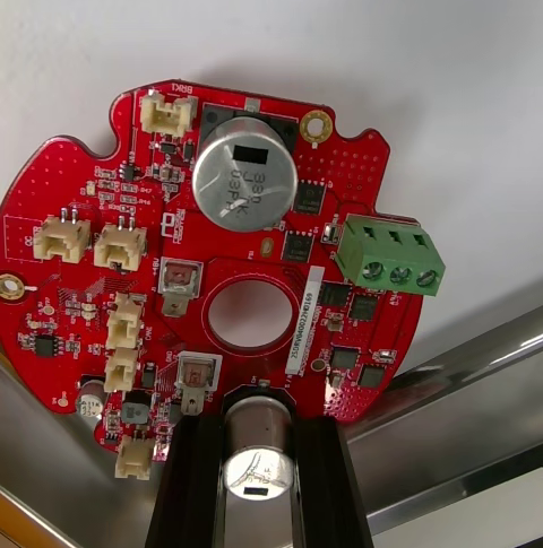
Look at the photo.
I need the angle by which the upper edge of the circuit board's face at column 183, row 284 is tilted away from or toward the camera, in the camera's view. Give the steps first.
Normal (right, down, forward): (0.09, 0.45, -0.89)
Result: Toward the camera by 28 degrees.

